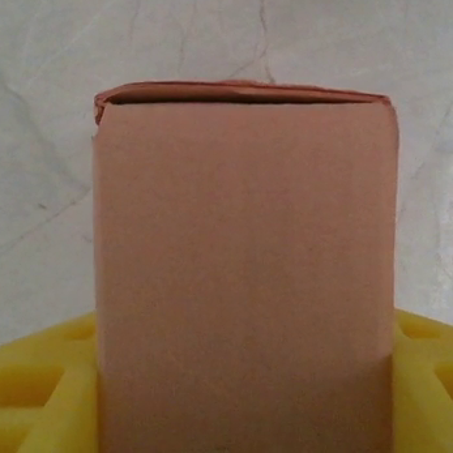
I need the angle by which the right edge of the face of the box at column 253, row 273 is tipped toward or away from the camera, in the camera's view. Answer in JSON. {"direction": "away", "degrees": 5}
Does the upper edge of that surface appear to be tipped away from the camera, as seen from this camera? No.
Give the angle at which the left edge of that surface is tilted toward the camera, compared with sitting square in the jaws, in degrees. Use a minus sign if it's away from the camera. 3
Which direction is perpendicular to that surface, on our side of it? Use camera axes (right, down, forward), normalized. [0.02, 0.18, -0.98]
